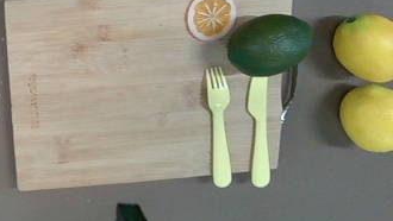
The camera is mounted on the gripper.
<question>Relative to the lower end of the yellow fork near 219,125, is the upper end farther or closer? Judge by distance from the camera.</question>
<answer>closer</answer>
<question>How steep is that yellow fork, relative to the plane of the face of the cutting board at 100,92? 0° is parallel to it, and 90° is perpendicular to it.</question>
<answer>3 degrees</answer>
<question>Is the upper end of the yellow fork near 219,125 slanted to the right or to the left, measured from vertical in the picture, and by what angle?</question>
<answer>left by 3 degrees</answer>
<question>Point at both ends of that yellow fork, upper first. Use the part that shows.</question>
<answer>215,67 and 222,187</answer>
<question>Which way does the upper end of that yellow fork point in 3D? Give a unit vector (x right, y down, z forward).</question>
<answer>x=-0.04, y=-0.88, z=-0.47</answer>
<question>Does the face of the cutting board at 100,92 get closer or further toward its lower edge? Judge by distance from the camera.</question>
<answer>further</answer>
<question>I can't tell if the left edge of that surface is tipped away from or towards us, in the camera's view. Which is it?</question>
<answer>towards</answer>
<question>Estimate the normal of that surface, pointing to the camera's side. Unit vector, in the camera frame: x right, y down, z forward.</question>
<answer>x=0.38, y=0.36, z=-0.85</answer>
